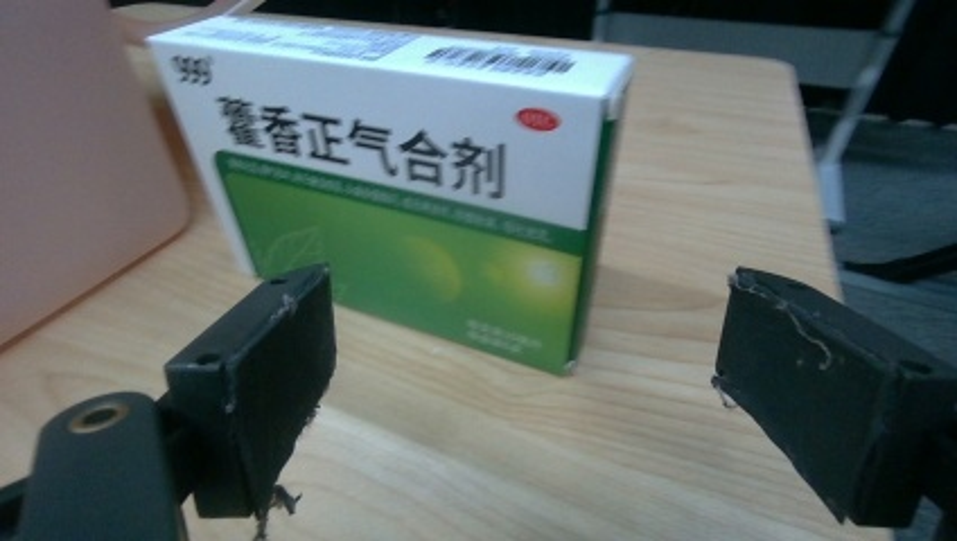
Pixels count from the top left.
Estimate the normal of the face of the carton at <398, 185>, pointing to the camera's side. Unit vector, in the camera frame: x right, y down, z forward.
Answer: x=-0.40, y=0.58, z=-0.71
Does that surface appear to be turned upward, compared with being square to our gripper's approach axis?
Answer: No.
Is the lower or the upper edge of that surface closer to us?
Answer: Upper.
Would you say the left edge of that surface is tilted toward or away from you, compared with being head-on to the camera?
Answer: Away.
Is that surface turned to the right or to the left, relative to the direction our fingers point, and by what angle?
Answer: Left by 25°.
